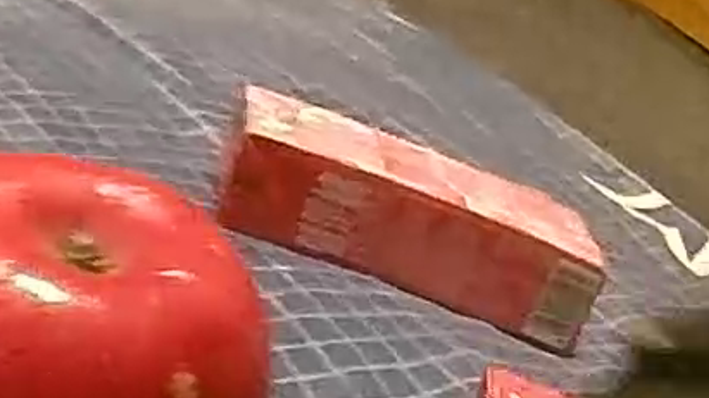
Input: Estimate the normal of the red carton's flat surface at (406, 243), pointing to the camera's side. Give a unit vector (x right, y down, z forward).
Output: x=0.15, y=0.20, z=-0.97
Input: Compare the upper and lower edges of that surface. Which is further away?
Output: The lower edge
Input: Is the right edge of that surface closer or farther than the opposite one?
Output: Farther
